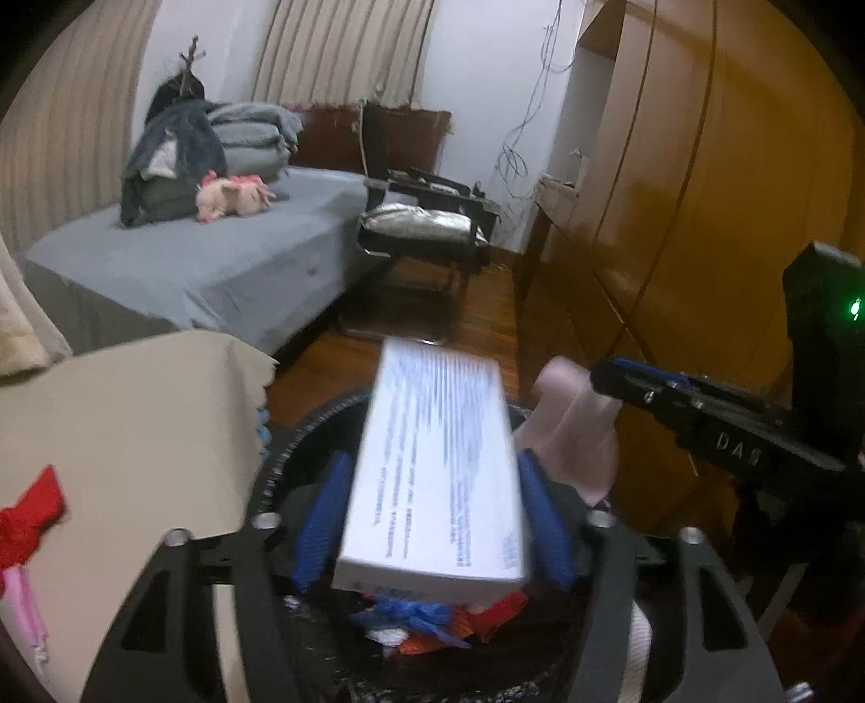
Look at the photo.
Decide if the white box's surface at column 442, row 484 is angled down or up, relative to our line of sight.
up
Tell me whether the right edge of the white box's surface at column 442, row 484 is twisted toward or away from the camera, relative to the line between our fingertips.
away
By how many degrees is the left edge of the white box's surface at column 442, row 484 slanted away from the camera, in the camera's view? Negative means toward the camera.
-12
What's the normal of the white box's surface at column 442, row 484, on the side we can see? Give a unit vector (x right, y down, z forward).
[0.16, -0.68, -0.71]
